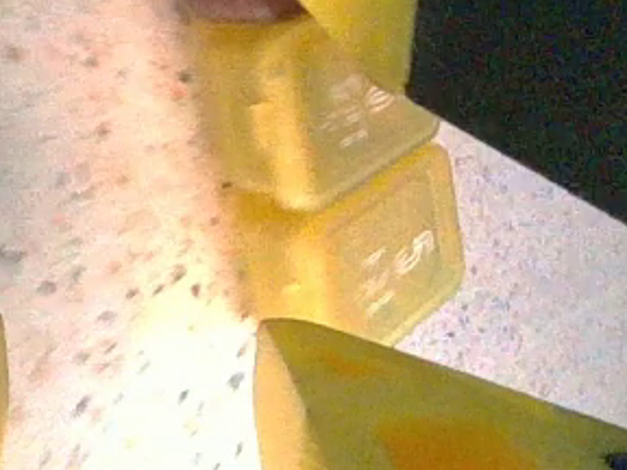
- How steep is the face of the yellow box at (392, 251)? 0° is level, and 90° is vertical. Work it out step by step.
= Normal (right, down, forward): x=0.79, y=0.15, z=-0.60
Up: x=0.87, y=0.08, z=-0.49
Result: 8 deg.
